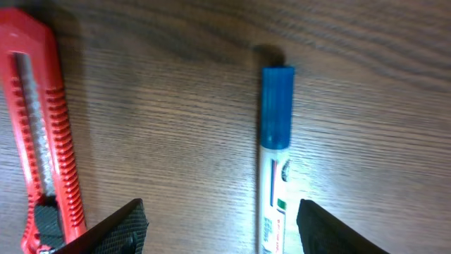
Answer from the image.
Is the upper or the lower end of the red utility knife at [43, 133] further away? Lower
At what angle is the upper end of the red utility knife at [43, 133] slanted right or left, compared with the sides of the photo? 9° left
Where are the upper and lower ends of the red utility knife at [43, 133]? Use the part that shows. [23, 10] and [60, 248]
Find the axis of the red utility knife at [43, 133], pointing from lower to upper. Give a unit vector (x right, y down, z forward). x=0.13, y=-0.93, z=-0.34
